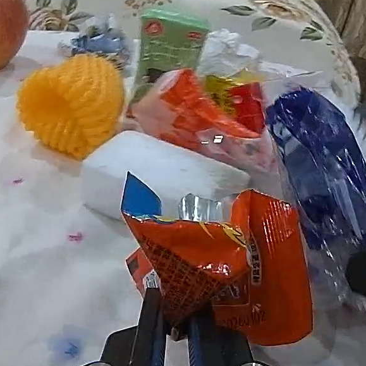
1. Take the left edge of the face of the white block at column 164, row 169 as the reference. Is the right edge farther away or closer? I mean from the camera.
Farther away.
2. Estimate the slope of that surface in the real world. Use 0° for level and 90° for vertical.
4 degrees.
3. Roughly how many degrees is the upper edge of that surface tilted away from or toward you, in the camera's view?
54 degrees away.
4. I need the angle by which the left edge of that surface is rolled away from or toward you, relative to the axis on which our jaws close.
7 degrees toward.
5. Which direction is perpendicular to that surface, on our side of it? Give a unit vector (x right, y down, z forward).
[0.15, -0.79, -0.60]
